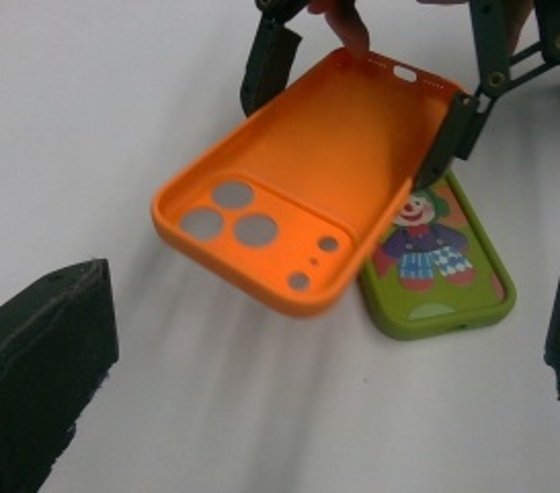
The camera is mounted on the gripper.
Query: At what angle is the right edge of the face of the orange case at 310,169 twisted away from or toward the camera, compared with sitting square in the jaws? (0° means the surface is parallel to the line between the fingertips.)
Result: Away from the camera by 4°
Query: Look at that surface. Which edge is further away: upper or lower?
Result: The upper edge
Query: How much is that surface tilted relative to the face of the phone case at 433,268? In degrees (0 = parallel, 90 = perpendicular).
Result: 3°
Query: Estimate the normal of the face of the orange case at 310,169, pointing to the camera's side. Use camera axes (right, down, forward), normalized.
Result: (0.06, -0.60, -0.80)
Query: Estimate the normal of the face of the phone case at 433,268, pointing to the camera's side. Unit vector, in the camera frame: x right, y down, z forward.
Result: (0.03, -0.56, -0.83)
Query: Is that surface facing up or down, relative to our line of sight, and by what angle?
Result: Up by 33°
